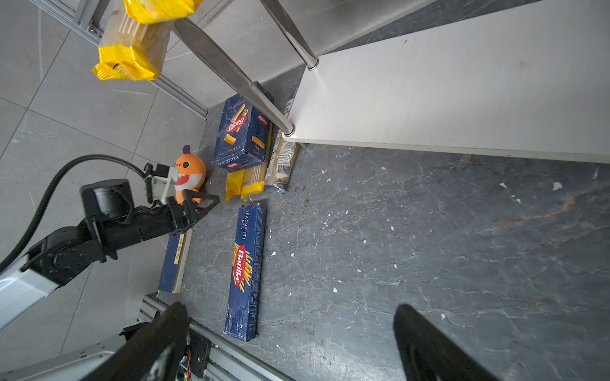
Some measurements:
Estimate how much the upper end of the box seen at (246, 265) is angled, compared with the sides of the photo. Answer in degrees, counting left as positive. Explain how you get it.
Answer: Ends: upper (252, 202); lower (240, 340)
Result: -5
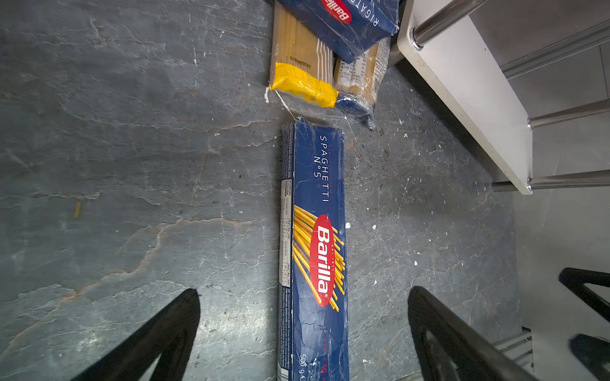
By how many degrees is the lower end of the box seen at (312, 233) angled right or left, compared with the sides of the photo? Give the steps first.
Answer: Ends: lower (316, 380); upper (309, 117)
Result: Right by 2°.
